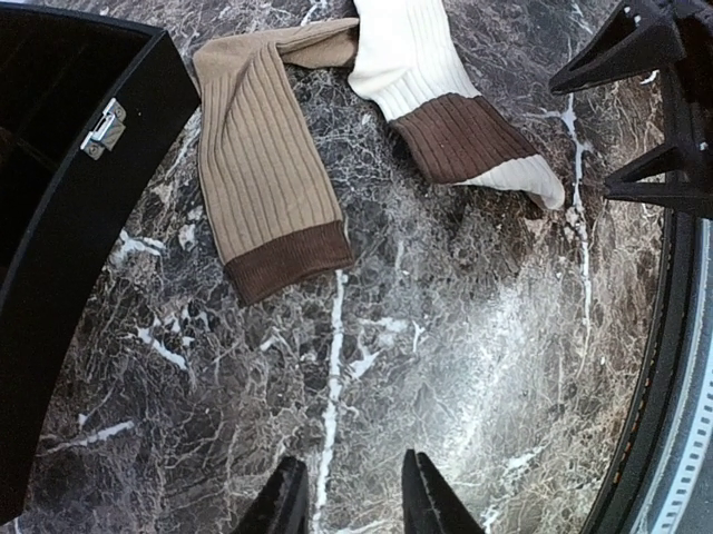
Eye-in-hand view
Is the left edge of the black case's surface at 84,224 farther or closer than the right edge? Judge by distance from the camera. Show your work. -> Normal (right, down, forward): [0.90, 0.44, 0.01]
Result: closer
